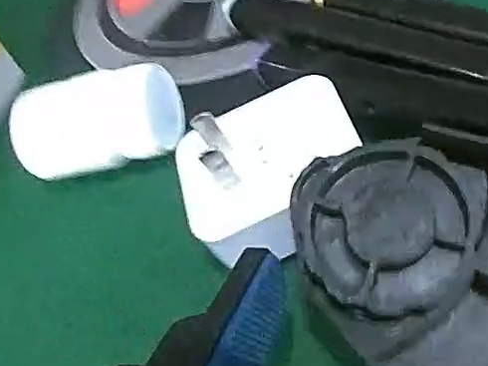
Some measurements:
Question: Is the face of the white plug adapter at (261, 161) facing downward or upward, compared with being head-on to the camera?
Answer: Up.

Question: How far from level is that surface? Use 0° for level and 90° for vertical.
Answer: 0°.

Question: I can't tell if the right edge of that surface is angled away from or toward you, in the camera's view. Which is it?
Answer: Toward.

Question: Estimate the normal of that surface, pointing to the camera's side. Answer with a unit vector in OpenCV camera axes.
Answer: x=-0.41, y=-0.53, z=-0.74

